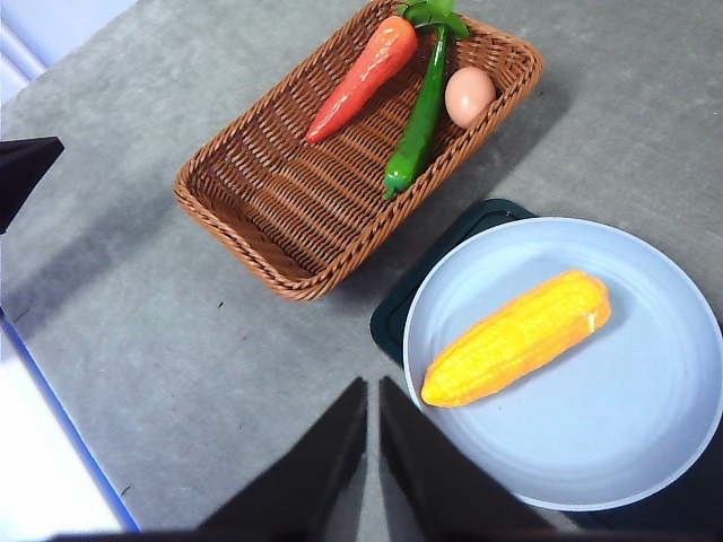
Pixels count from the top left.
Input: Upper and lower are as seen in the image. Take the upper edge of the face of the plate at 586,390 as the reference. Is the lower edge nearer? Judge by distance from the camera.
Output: Yes.
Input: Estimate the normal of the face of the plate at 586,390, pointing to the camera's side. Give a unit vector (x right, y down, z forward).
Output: (-0.25, -0.47, -0.85)
